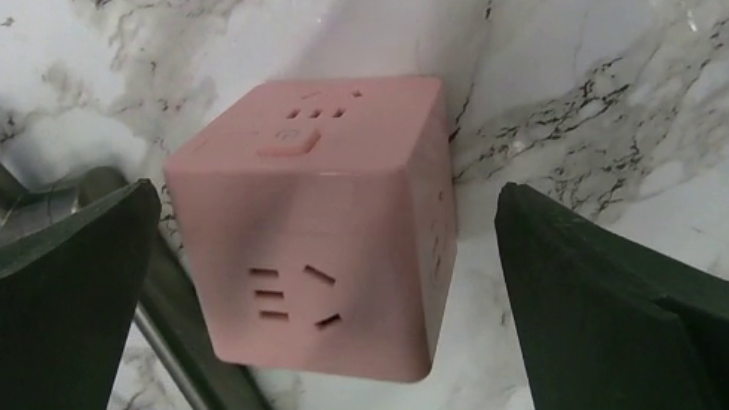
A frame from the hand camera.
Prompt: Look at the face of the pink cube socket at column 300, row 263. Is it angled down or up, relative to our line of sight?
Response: Down.

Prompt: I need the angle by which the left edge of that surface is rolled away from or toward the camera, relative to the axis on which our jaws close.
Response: 16° away.

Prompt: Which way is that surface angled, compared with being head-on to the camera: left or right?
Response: Left.

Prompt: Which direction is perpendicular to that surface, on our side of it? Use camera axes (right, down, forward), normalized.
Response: (-0.26, 0.49, -0.83)

